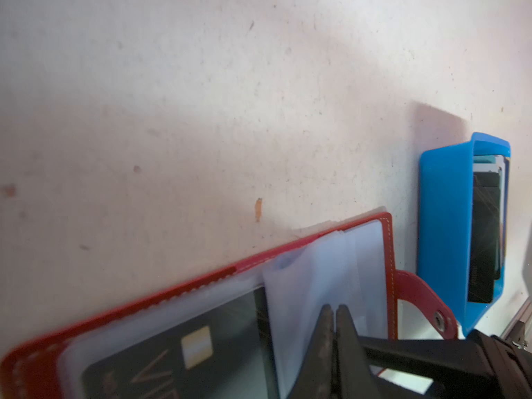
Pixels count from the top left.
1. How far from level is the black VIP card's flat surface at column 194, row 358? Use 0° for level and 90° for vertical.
3°
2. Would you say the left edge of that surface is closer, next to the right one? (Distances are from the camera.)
yes
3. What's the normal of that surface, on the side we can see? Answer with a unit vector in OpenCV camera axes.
x=0.40, y=0.04, z=-0.92
